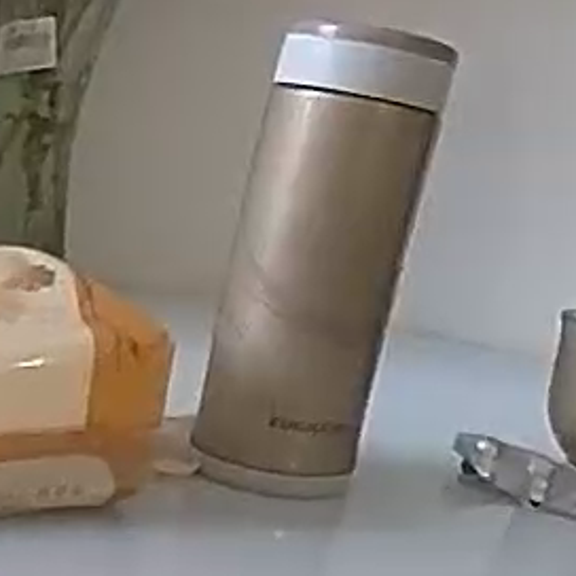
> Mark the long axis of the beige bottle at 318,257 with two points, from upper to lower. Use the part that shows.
376,27 and 267,492
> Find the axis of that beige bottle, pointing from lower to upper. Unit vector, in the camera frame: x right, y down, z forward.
[0.19, -0.98, -0.12]
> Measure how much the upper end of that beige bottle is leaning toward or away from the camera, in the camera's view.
toward by 6°
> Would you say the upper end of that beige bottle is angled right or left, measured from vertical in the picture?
right
